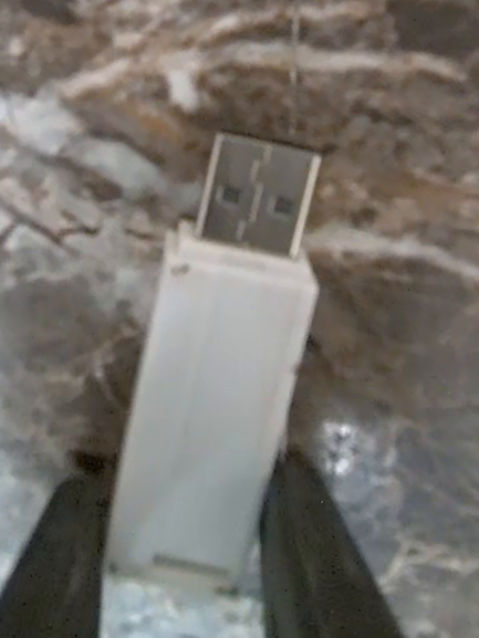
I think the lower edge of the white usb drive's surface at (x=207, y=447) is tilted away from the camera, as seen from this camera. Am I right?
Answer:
Yes.
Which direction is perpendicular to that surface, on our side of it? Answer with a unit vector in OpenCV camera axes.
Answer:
[0.03, 0.44, -0.90]
